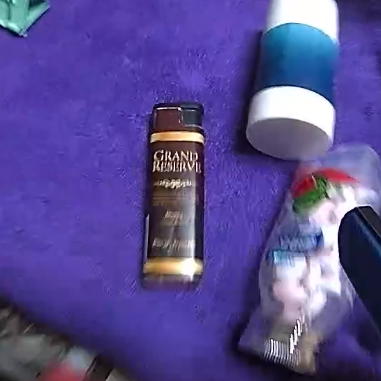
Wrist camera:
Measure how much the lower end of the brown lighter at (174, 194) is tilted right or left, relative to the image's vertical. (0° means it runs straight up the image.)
2° left
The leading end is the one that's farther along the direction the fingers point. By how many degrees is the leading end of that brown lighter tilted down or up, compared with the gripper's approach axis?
42° up
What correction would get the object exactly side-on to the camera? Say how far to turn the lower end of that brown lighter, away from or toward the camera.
Turn it 20° away from the camera
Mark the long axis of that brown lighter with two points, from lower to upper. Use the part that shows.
(170, 287) and (177, 101)
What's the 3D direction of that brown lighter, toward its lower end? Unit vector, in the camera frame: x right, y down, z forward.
x=-0.02, y=0.94, z=-0.33
